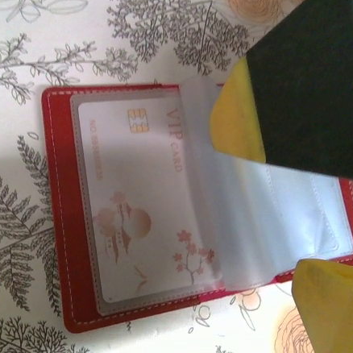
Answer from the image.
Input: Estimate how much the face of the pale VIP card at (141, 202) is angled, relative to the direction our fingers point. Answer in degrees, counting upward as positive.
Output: 38
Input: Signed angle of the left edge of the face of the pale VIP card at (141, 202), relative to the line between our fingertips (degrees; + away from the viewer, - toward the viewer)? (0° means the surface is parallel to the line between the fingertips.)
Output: -14
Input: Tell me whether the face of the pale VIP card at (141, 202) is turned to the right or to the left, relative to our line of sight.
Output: to the right
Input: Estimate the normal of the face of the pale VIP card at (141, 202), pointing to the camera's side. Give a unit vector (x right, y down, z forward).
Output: [0.34, -0.16, -0.93]
